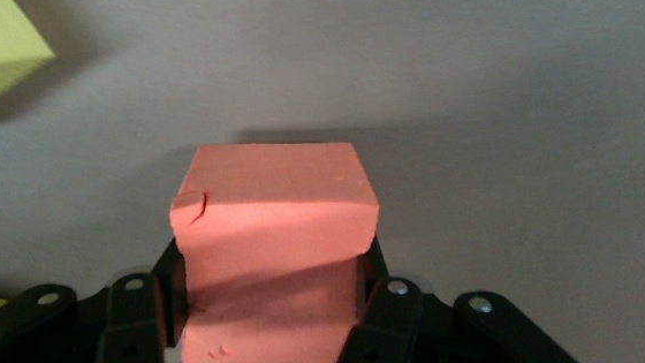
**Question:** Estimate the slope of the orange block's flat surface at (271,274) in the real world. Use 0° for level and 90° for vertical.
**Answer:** 4°

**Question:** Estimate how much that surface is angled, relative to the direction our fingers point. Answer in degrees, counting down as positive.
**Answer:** 9

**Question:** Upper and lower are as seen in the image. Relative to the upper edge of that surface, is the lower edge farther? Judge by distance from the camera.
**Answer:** yes

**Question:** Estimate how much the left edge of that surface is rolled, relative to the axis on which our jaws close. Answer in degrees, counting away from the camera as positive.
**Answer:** -4

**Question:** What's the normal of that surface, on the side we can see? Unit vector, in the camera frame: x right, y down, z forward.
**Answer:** x=0.11, y=0.43, z=-0.90

